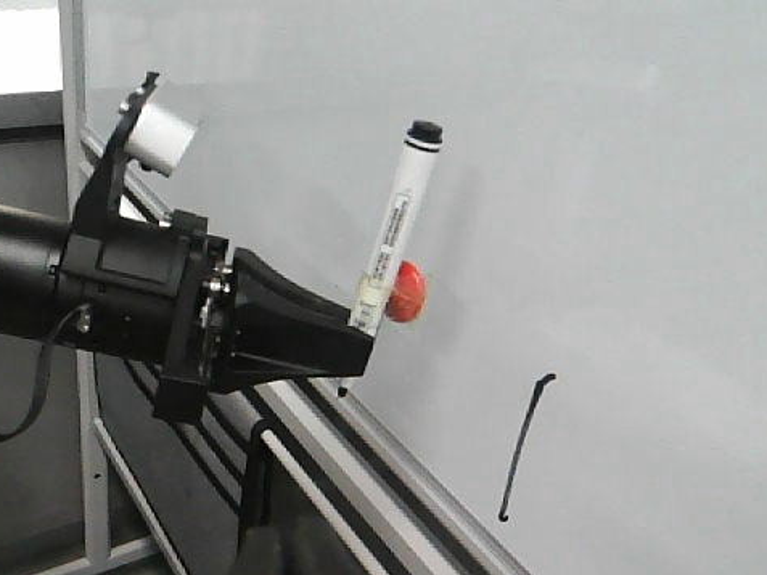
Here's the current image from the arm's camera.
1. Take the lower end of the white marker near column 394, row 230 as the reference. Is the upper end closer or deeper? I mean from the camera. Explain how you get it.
Ends: upper column 428, row 121; lower column 362, row 333
Axis, lower to upper (right, down, forward): x=0.27, y=-0.86, z=-0.43
Result: closer
